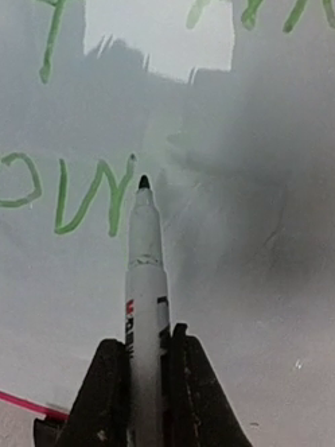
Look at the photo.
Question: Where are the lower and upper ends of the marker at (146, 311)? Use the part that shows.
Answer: (149, 446) and (143, 177)

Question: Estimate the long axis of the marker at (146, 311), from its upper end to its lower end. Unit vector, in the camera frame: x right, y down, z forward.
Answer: (0.05, 0.67, -0.74)

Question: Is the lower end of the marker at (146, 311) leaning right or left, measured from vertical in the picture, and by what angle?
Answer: Right by 1 deg

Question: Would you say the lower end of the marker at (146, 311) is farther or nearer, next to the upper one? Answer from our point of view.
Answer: Nearer

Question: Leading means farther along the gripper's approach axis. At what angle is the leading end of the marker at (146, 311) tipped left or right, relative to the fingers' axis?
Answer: Left by 1 deg

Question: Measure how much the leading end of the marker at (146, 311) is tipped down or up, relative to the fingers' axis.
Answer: Up by 3 deg

